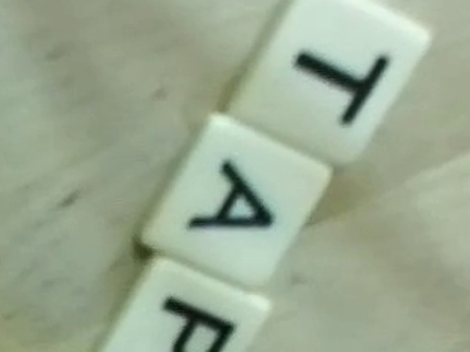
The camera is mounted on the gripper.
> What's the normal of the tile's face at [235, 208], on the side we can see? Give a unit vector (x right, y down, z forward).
(0.33, 0.18, -0.93)
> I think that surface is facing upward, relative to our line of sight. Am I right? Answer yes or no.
No
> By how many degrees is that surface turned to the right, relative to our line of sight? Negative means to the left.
20
